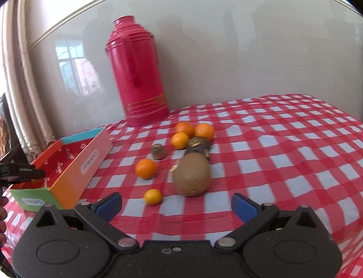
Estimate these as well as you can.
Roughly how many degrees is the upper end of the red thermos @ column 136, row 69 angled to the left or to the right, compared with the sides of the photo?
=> 15° to the left
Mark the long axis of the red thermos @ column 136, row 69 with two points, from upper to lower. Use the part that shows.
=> column 122, row 16 and column 151, row 124
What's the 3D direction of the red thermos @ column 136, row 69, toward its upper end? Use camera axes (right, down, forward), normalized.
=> (-0.19, -0.88, -0.43)
